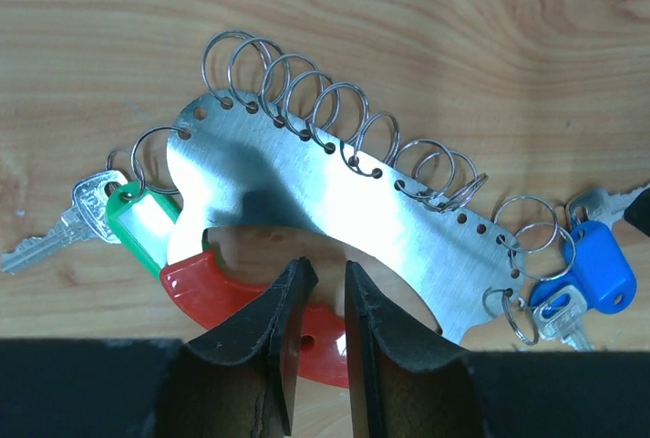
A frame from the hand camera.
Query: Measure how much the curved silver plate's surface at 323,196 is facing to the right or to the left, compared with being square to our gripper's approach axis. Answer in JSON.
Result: {"direction": "right", "degrees": 12}
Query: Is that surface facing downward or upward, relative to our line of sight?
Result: Down
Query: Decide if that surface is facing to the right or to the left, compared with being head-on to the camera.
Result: Right
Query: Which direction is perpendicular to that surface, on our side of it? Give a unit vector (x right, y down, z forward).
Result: x=0.16, y=0.20, z=-0.97
